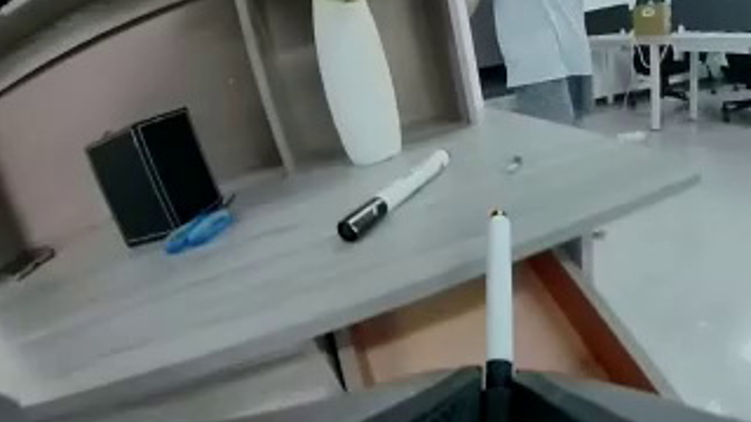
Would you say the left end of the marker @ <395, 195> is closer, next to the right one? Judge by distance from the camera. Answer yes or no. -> Yes.
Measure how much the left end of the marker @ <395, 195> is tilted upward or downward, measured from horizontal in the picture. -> 37 deg down.
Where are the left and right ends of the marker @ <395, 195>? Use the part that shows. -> <341, 236> and <448, 156>
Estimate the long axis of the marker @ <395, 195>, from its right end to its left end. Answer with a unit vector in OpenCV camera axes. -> x=-0.59, y=0.45, z=-0.67
